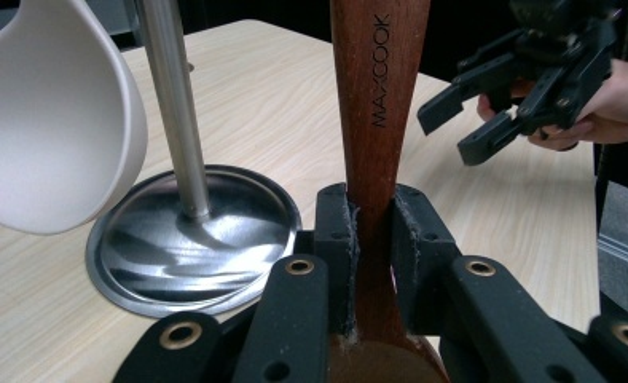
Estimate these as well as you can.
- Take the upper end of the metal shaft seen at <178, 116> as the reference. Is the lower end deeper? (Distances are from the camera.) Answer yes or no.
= yes
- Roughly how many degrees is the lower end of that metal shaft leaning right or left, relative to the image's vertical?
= 11° right
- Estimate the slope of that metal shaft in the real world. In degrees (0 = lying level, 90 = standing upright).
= 90°
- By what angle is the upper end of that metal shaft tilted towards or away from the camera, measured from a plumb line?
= 0°
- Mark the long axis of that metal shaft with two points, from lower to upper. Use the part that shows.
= <198, 217> and <156, 0>
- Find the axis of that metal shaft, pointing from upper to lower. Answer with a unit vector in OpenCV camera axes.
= [-0.08, 0.75, 0.66]
